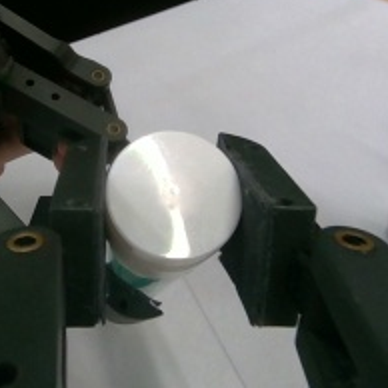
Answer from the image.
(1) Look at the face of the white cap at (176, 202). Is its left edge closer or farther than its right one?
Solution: closer
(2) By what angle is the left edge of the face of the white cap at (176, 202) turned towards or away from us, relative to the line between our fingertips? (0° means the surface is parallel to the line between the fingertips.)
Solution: towards by 3°
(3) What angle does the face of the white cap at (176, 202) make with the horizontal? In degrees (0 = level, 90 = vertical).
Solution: 29°
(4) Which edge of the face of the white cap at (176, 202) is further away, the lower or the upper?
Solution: upper
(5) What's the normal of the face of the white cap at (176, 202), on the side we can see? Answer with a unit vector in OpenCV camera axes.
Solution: x=0.20, y=-0.37, z=-0.91
